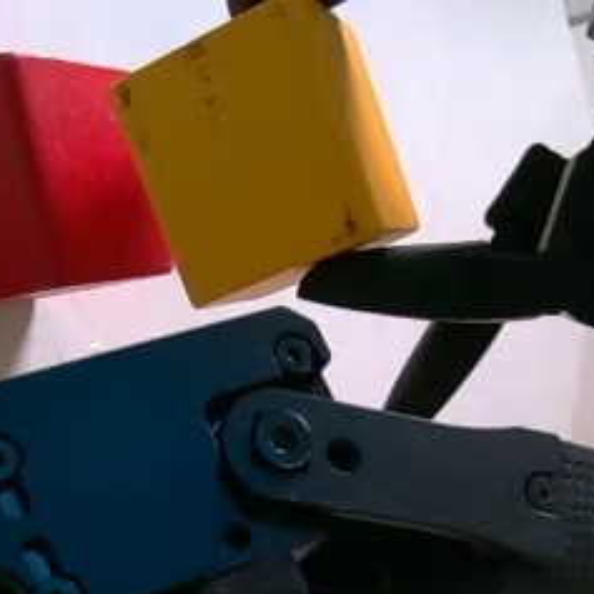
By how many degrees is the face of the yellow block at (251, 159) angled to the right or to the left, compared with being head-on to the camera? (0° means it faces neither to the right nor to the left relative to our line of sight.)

To the left by 20 deg

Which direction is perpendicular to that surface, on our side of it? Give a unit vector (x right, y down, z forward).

(-0.31, 0.08, -0.95)

